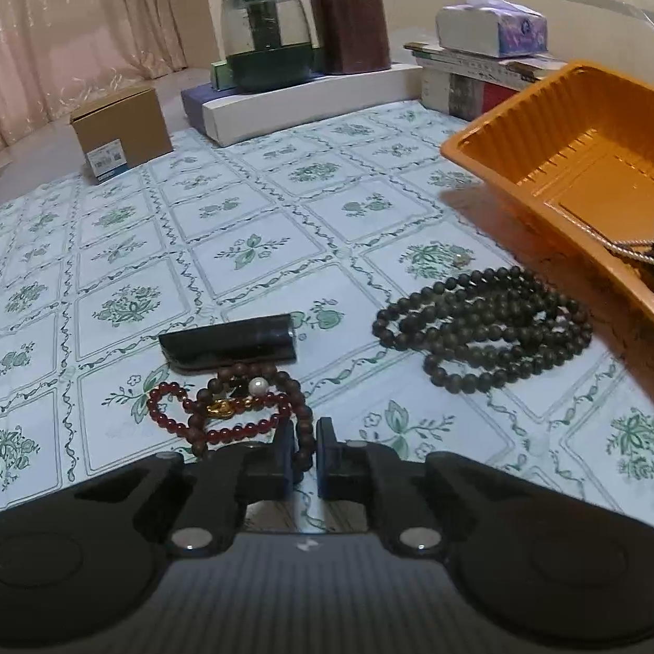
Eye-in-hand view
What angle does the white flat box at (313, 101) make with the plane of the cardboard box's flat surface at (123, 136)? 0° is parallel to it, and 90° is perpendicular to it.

9°.

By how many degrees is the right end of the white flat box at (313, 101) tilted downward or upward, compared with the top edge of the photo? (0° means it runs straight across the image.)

Up by 13°.

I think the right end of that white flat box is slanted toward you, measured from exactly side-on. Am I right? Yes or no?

No.

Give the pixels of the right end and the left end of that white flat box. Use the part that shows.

(424, 82) and (205, 132)

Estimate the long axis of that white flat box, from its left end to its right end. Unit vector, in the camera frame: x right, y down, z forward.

(0.88, -0.40, 0.25)

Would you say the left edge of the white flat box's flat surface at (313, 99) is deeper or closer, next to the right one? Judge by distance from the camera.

Closer.

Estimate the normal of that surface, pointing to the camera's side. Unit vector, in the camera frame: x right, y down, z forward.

(0.43, 0.48, -0.76)

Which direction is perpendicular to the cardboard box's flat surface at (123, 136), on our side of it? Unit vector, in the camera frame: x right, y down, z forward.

(0.58, 0.50, -0.65)

